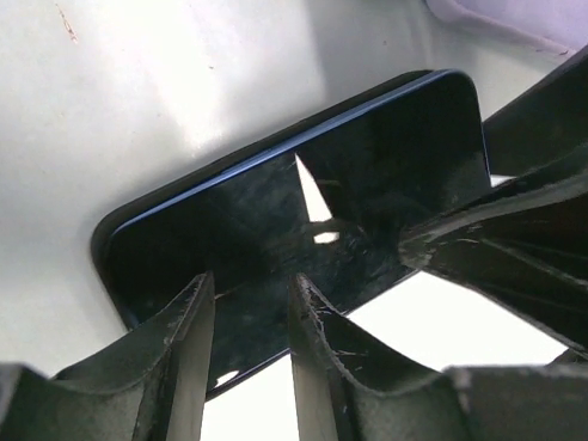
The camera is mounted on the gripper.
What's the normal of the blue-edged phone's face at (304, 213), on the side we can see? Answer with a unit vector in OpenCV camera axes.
x=0.45, y=0.22, z=-0.86

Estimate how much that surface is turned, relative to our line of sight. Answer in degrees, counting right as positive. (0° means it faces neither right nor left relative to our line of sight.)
29

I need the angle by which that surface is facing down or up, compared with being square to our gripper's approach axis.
36 deg up.

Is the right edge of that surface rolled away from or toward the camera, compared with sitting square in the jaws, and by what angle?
22 deg away.

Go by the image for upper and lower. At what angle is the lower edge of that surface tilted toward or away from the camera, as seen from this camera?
14 deg away.

